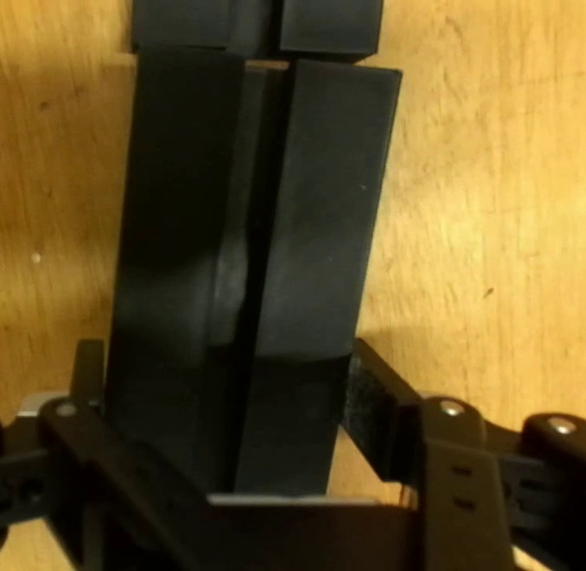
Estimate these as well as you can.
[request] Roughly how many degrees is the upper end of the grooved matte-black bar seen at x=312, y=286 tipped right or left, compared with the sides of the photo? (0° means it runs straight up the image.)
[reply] right by 10°
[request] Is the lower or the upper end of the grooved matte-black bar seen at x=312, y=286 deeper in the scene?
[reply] lower
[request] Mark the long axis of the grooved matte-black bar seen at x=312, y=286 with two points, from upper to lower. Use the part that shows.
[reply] x=353, y=61 and x=273, y=500
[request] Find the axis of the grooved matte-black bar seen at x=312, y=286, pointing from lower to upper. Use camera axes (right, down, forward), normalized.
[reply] [0.16, -0.97, -0.18]
